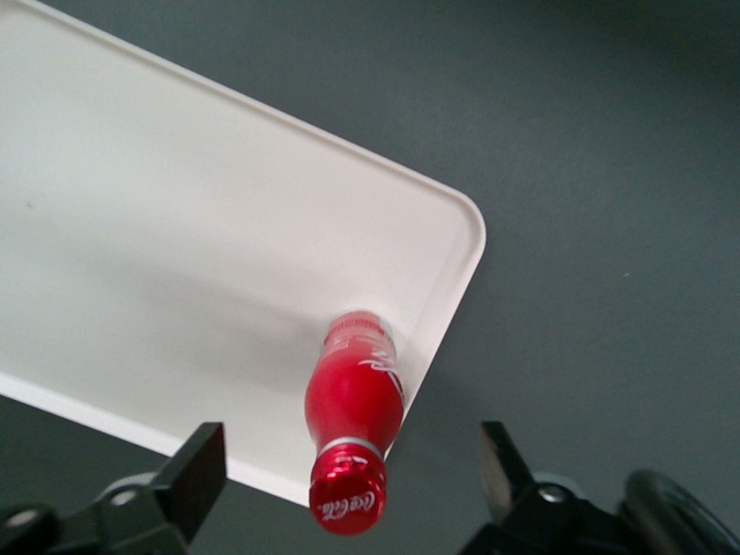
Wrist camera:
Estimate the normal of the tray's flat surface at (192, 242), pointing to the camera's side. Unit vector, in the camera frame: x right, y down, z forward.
(0.03, 0.16, -0.99)
